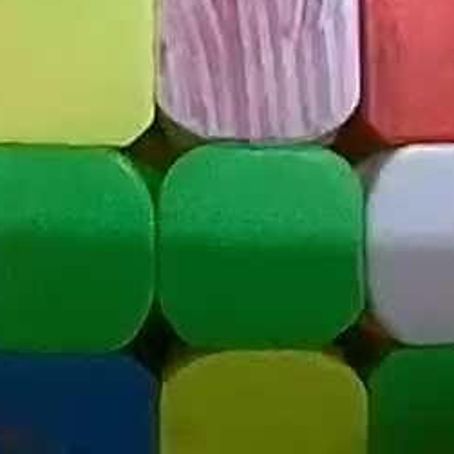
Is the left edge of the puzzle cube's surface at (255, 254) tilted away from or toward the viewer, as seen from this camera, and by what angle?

5° toward.

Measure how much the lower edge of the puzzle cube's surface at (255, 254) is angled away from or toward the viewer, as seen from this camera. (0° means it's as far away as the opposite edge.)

2° away.

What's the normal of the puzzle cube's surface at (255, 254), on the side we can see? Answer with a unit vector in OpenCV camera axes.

x=0.06, y=0.01, z=-1.00

